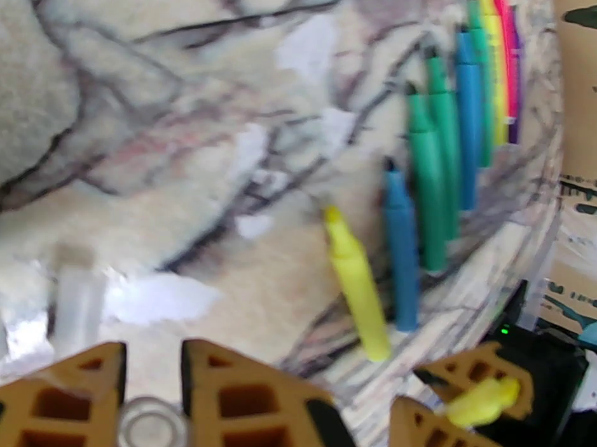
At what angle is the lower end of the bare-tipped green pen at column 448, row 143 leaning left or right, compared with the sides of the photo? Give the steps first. Ends: lower column 454, row 239; upper column 431, row 47
Result: 7° right
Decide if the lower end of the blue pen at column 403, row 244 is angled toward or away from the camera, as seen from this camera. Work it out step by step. Ends: lower column 408, row 331; upper column 391, row 156
Axis, upper to lower (right, down, forward): x=0.24, y=0.83, z=0.49
Result: Away from the camera
